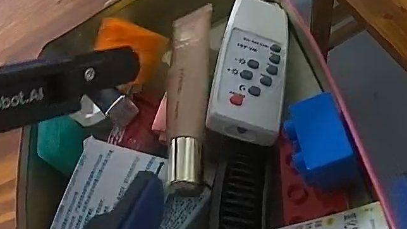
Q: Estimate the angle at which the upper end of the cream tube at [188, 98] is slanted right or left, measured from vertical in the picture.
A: 4° right
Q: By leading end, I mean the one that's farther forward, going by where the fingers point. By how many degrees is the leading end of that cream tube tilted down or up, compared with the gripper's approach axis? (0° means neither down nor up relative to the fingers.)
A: 36° up
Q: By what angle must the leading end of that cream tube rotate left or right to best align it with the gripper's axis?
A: Turn it 6° right
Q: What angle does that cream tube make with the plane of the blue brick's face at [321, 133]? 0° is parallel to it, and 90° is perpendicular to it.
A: 2°
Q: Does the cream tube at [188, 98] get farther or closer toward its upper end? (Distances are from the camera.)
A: Farther
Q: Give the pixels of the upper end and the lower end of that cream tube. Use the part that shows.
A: [196, 2] and [183, 195]
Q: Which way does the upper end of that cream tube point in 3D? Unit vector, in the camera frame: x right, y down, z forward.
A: [0.03, -0.83, 0.55]
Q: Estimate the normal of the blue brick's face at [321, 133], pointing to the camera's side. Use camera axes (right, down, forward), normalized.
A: [-0.44, -0.48, -0.76]
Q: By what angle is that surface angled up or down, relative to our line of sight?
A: 26° up
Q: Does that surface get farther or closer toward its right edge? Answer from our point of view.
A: Closer
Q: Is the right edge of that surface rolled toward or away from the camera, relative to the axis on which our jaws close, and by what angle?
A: 17° toward the camera
